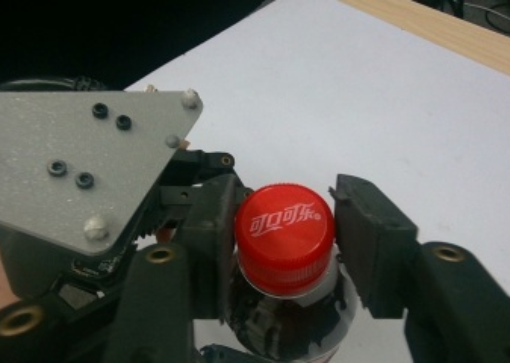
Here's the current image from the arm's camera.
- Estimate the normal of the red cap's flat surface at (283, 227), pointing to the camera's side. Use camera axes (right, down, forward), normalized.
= [-0.05, -0.66, -0.75]
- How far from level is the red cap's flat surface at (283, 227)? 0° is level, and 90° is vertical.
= 10 degrees
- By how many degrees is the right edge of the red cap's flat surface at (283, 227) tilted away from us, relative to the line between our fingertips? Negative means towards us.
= -3
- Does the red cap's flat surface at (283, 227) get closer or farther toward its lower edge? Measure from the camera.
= Closer
